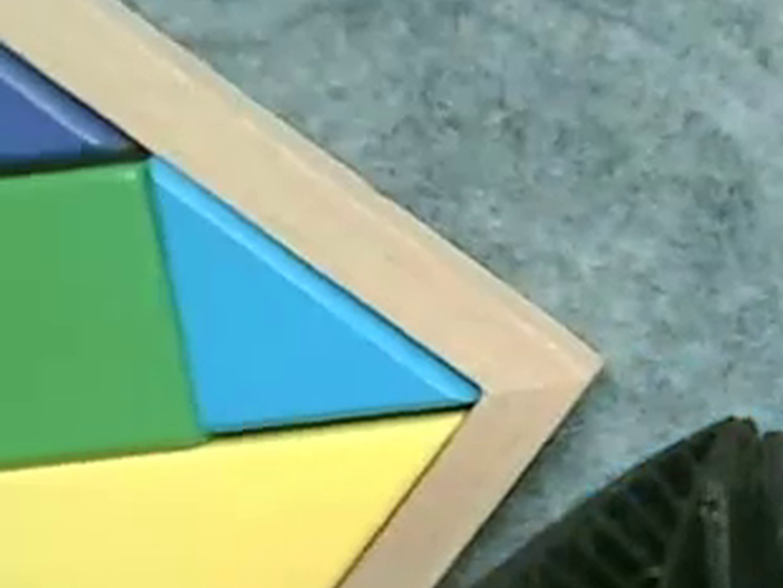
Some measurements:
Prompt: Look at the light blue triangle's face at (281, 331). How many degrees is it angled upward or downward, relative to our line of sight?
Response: downward by 13 degrees

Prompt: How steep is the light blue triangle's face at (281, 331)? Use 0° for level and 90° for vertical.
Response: 1 degree

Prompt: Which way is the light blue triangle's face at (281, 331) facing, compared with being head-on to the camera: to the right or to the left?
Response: to the left

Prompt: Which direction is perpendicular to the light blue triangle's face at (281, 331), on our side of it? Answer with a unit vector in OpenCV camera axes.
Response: [-0.35, 0.18, -0.92]

